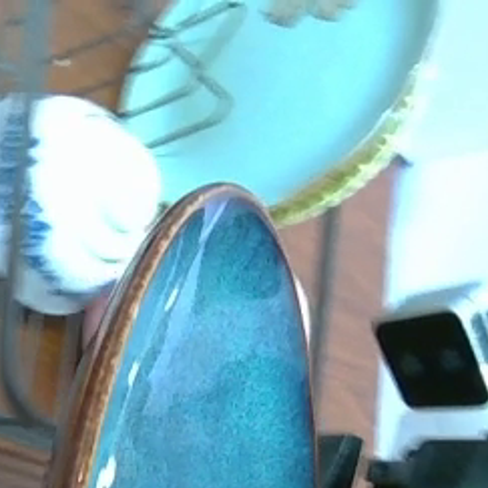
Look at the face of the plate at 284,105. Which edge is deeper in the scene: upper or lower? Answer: the upper edge
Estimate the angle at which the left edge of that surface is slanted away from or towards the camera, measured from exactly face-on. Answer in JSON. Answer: {"direction": "away", "degrees": 27}
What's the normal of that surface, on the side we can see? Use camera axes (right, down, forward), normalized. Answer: (-0.42, -0.39, -0.82)
